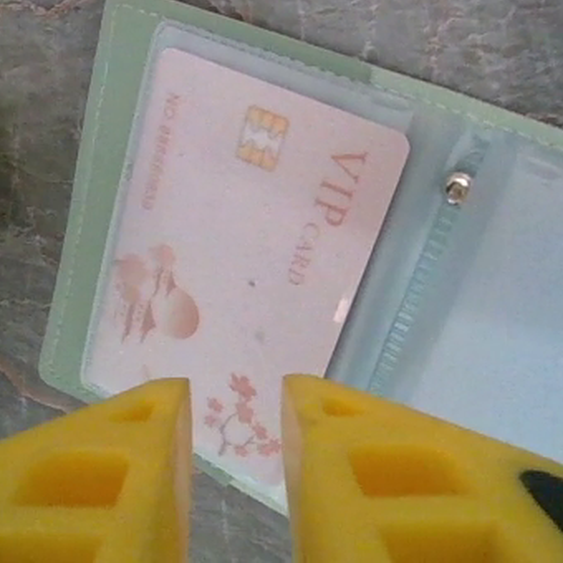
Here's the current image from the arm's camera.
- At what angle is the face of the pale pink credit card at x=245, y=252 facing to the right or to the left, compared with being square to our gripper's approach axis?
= 25 degrees to the left.
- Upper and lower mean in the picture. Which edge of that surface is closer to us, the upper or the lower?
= The upper edge.
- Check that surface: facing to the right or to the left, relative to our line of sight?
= To the left.
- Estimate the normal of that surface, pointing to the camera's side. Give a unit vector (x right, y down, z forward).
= [-0.35, 0.36, -0.86]
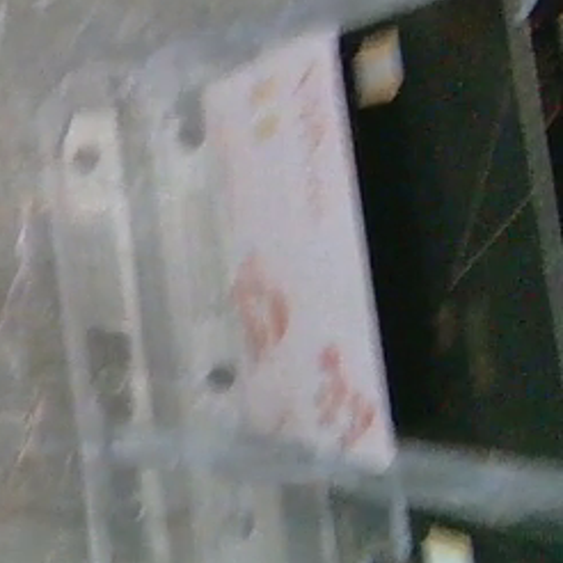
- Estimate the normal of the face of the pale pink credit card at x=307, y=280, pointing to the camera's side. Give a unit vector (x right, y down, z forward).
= [-0.84, 0.15, -0.52]
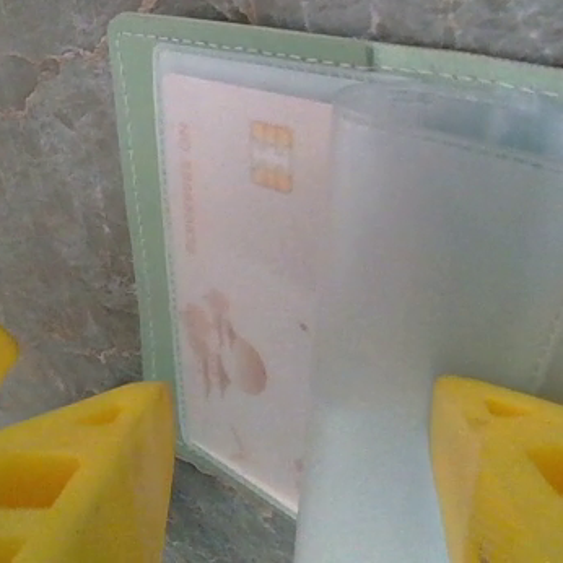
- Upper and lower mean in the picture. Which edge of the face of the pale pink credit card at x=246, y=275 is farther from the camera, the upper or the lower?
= The lower edge.
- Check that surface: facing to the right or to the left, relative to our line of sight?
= To the left.
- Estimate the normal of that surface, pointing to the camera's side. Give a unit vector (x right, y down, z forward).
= [-0.64, 0.40, -0.65]
